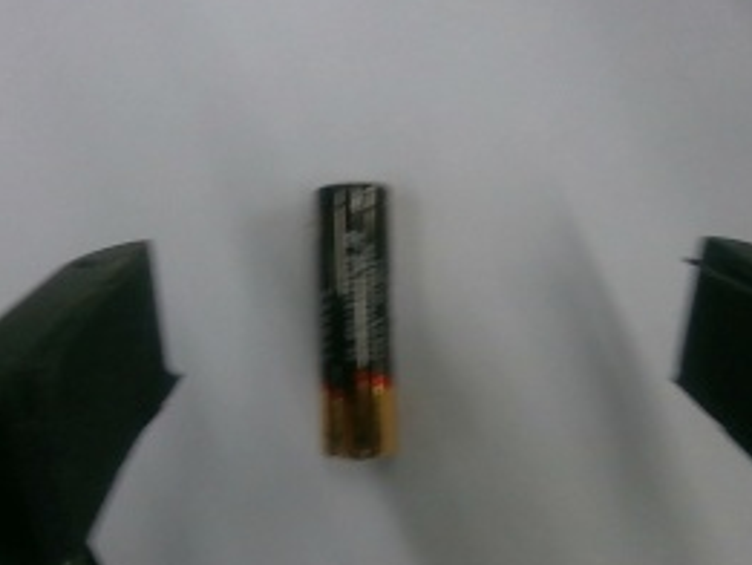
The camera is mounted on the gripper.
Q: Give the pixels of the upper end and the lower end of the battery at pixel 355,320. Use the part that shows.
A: 350,183 and 361,459
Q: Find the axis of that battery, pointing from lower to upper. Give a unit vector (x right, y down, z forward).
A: x=-0.04, y=-1.00, z=-0.02
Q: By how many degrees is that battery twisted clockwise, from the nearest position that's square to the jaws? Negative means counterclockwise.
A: -3
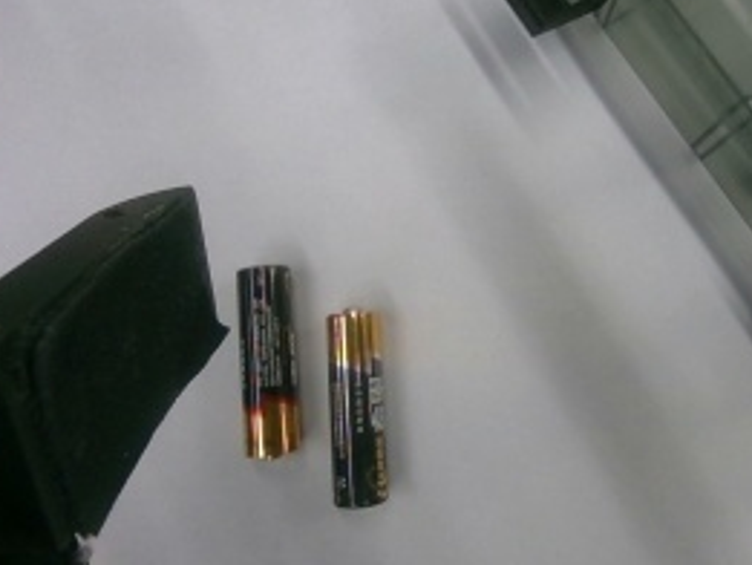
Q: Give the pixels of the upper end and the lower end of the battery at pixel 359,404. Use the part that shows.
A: 355,309 and 362,506
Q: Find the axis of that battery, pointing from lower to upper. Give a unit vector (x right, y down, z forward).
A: x=-0.04, y=-1.00, z=0.08
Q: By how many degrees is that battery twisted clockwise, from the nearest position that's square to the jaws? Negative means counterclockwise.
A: -4
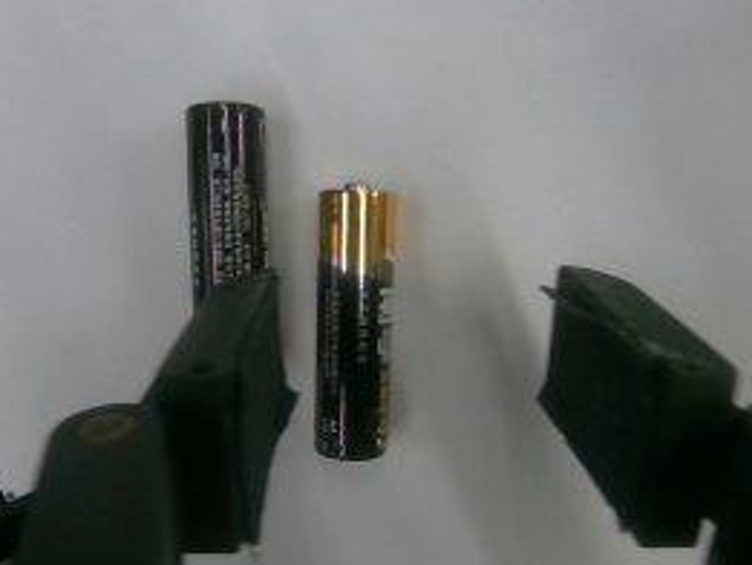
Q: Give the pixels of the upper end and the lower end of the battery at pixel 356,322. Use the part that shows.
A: 363,183 and 349,460
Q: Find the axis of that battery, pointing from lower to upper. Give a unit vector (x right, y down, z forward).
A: x=0.06, y=-1.00, z=-0.06
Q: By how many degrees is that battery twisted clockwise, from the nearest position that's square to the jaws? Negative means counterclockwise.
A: 3
